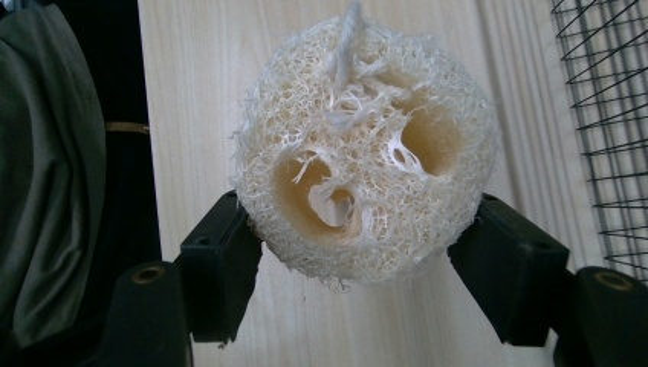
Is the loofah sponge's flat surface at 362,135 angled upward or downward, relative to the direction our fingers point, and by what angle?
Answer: 15° upward
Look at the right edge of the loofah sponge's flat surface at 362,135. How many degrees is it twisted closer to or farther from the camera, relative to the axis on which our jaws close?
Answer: 3° closer to the camera
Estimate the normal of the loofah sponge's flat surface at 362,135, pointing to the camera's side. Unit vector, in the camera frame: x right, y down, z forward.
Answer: (-0.04, 0.05, -1.00)
